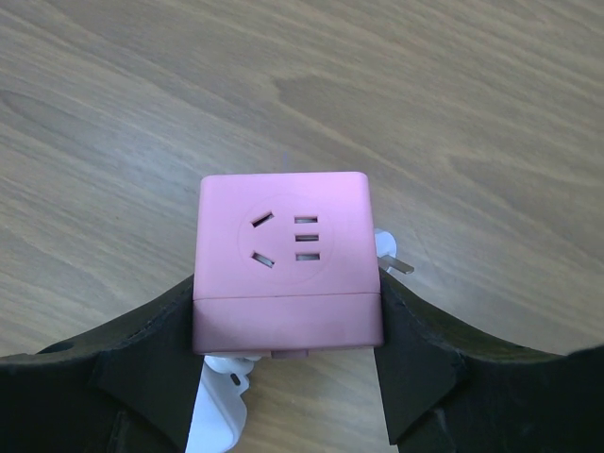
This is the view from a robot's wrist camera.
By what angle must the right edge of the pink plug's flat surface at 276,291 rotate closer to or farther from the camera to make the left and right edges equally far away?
Turn it farther from the camera by 4 degrees
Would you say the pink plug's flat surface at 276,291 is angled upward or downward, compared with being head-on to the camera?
Up
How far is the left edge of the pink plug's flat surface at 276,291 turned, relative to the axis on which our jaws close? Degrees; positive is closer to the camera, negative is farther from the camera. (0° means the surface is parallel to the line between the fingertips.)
1
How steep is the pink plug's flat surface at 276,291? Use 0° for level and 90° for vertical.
22 degrees
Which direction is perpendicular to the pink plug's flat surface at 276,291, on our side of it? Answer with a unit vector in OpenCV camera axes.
(0.00, -0.39, -0.92)
